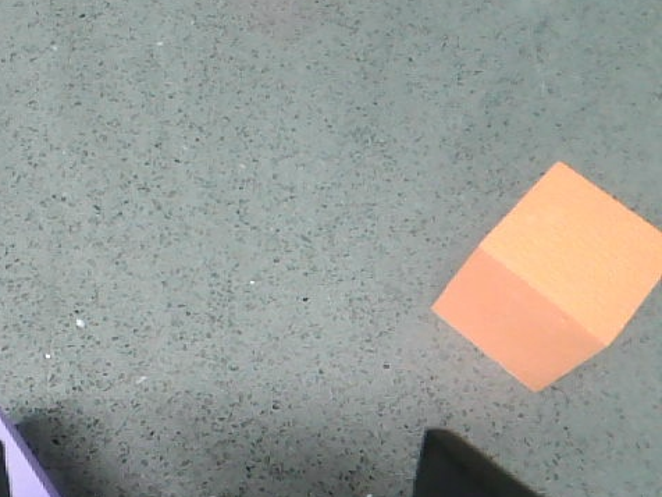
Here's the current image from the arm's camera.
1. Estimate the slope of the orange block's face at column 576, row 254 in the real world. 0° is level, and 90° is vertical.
1 deg
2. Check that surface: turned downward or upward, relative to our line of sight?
upward
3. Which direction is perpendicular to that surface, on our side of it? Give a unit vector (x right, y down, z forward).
x=0.17, y=-0.48, z=-0.86
